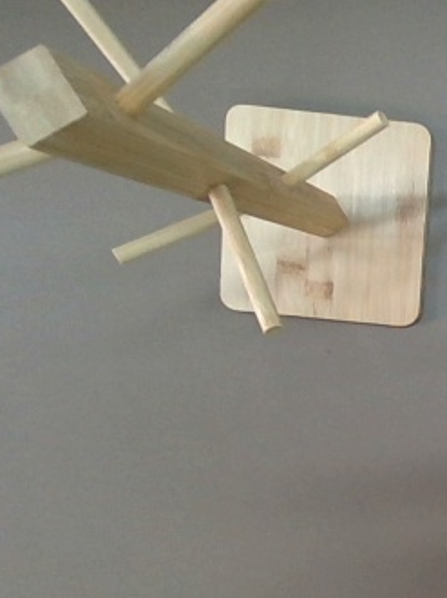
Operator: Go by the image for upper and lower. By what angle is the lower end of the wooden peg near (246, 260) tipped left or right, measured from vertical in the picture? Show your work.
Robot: Ends: lower (274, 330); upper (216, 186)
Result: right by 22 deg
